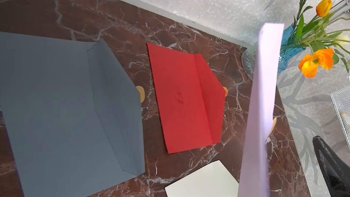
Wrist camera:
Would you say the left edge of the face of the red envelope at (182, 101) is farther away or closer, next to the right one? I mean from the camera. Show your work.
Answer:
Normal (right, down, forward): [0.46, -0.37, -0.81]
Result: closer
